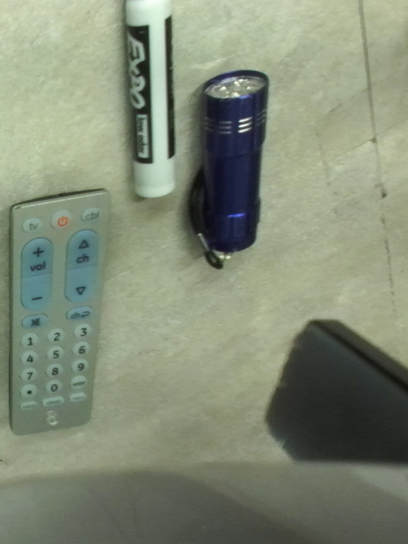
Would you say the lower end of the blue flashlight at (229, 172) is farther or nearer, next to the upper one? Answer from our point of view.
farther

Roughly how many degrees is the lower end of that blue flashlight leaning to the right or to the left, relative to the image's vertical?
2 degrees left

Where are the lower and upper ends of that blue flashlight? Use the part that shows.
(226, 267) and (231, 71)

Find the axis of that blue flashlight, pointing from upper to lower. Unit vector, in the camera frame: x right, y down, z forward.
x=0.01, y=0.78, z=0.63

